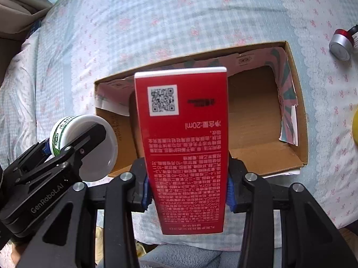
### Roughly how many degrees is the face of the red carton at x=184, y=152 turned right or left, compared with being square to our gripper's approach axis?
1 deg left

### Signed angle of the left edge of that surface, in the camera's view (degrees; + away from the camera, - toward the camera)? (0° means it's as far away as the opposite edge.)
2

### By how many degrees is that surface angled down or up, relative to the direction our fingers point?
7 deg up

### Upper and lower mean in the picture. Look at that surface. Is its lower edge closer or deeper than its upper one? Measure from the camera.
Deeper

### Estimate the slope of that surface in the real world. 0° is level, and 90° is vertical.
17 deg

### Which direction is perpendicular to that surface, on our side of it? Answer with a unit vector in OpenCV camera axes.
[-0.07, 0.32, -0.95]

